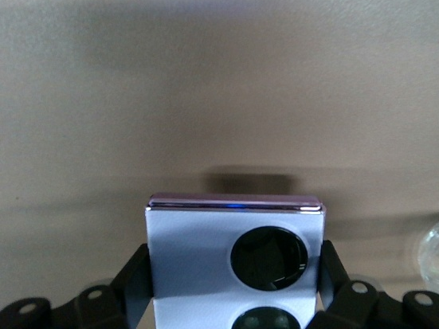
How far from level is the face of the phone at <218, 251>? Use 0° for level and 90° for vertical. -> 11 degrees
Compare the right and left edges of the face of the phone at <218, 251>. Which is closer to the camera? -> Right
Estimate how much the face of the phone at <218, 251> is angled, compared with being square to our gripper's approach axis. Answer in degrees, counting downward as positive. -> 5
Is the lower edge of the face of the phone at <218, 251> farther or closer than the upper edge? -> Farther
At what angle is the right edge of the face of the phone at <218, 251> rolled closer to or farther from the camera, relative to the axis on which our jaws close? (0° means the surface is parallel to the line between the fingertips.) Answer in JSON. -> {"direction": "closer", "degrees": 4}
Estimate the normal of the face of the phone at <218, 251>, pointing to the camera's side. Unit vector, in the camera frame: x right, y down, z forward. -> (-0.17, 0.28, -0.94)
